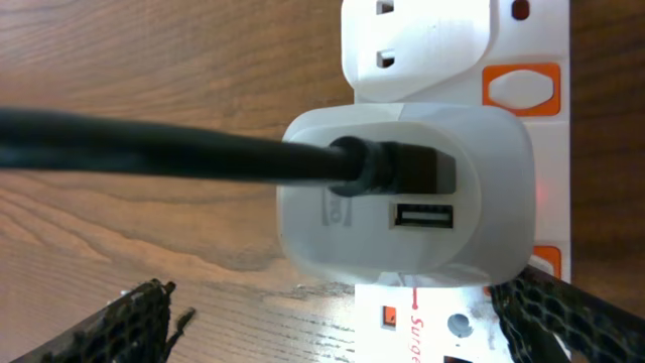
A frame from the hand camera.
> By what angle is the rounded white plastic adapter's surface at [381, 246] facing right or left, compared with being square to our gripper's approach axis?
Left by 29 degrees.
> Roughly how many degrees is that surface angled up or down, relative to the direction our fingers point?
Up by 23 degrees.
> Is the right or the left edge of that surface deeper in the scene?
The left edge.
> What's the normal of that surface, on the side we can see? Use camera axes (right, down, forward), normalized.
x=-0.45, y=0.03, z=-0.89
